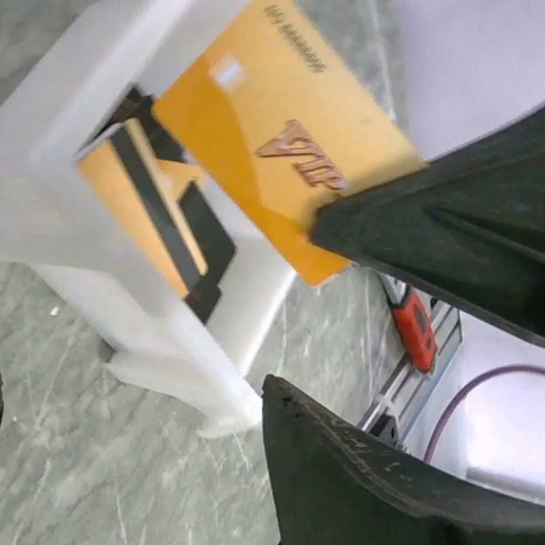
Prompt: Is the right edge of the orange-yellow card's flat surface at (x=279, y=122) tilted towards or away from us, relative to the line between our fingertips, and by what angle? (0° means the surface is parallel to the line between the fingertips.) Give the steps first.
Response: Normal (right, down, forward): (-0.06, 0.34, -0.94)
Line between the fingertips: (0.98, 0.02, 0.20)
Result: towards by 14°

